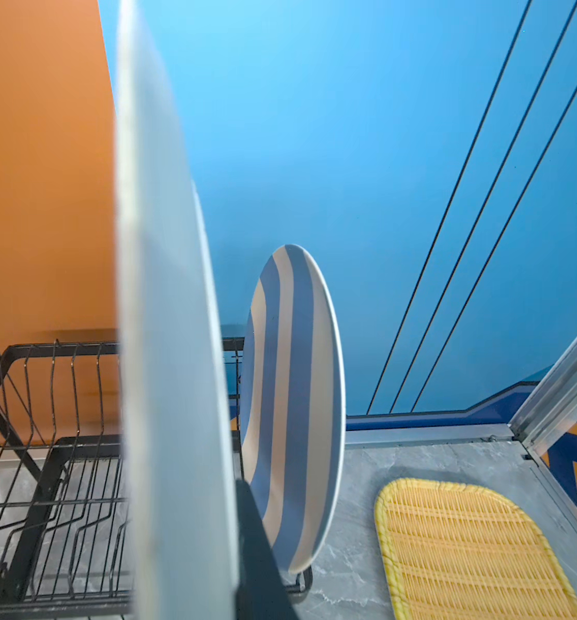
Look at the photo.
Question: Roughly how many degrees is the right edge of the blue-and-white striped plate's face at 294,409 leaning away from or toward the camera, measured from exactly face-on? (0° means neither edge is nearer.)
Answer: 69° toward.

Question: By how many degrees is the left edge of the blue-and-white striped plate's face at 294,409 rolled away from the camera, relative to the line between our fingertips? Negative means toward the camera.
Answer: 81

